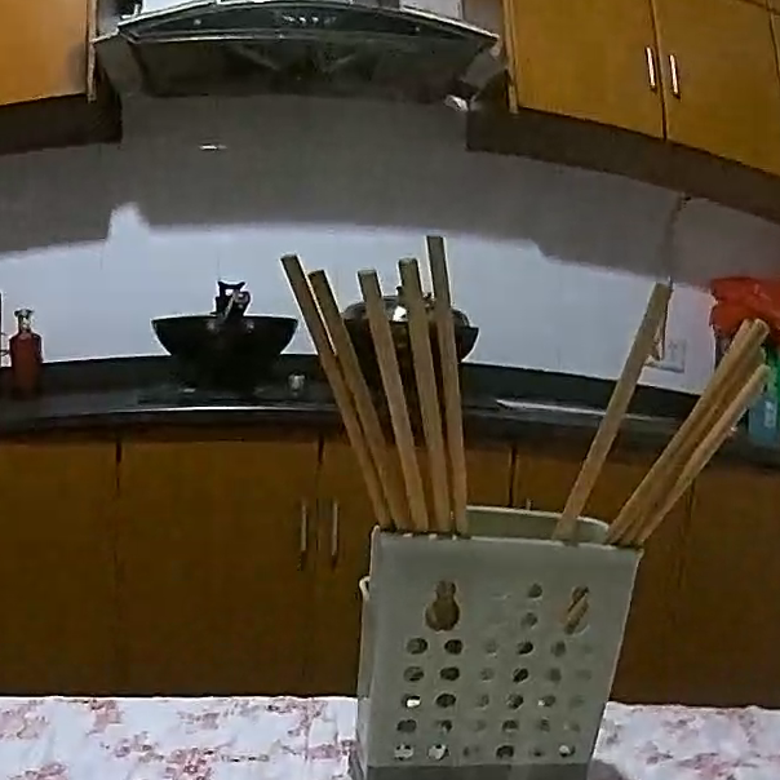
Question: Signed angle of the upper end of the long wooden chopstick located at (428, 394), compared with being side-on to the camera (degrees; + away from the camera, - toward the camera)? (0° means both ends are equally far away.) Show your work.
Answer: Ends: upper (406, 258); lower (445, 532)
Axis, lower to upper (right, down, forward): [-0.13, -0.93, -0.34]
Result: -21

